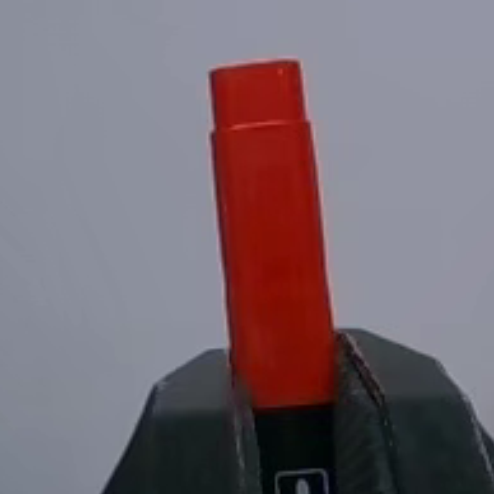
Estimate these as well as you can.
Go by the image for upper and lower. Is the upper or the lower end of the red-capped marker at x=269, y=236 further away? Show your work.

Ends: upper x=252, y=63; lower x=286, y=408
Axis, lower to upper (right, down, forward): (-0.09, -0.96, 0.27)
Result: The upper end

